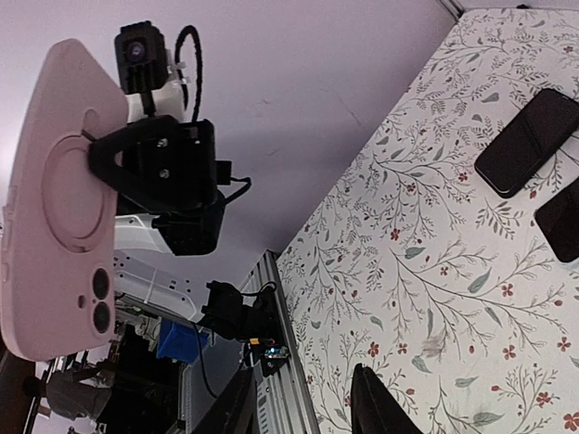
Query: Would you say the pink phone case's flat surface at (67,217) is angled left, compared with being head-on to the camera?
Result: No
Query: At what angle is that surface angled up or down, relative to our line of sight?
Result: 5° up
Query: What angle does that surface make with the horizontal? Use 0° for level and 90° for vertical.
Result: 41°
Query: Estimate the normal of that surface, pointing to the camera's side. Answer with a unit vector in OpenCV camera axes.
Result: x=1.00, y=-0.06, z=-0.07
